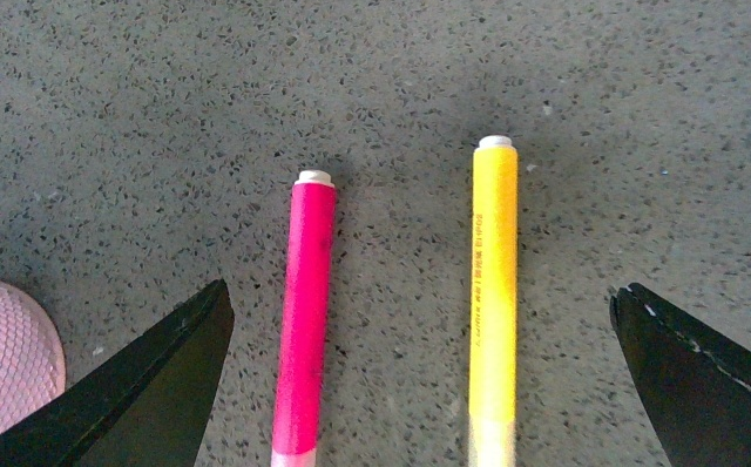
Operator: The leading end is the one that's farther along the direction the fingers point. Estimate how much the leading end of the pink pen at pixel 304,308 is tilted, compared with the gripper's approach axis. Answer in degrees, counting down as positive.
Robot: -53
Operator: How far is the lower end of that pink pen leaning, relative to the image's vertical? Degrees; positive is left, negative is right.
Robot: 4
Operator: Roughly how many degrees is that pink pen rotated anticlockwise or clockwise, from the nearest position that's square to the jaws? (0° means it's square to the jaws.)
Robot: 3° clockwise
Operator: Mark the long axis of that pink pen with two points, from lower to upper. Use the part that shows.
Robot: 293,466 and 314,170
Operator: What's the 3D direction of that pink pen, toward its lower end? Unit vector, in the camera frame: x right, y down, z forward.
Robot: x=-0.06, y=1.00, z=-0.03
